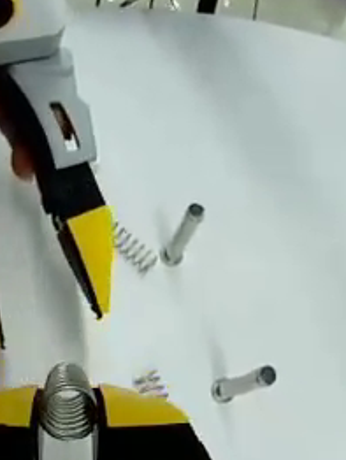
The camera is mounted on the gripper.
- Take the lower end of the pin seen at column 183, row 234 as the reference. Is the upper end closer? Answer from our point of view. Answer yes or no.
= Yes.
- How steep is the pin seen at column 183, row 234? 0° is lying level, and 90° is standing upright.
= 90 degrees.
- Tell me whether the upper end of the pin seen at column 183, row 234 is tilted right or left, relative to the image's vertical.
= Right.
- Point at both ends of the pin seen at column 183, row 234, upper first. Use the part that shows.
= column 199, row 203 and column 166, row 264
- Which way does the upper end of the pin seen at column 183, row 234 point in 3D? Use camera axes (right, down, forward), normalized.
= x=0.27, y=-0.53, z=-0.80
